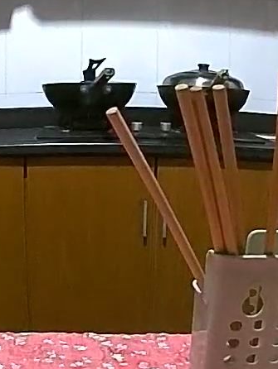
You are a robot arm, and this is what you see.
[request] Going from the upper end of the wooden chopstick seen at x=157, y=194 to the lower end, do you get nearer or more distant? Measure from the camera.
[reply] More distant.
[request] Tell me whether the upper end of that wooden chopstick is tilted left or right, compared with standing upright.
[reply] Left.
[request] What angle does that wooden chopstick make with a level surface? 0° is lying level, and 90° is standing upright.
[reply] 54 degrees.
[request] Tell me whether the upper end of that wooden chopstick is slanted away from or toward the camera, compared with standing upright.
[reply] Toward.
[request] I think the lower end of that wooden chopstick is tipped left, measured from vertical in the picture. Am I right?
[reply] No.
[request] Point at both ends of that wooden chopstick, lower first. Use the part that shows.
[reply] x=203, y=281 and x=109, y=109
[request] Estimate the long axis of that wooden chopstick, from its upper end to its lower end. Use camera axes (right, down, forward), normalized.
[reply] (0.42, 0.76, 0.50)
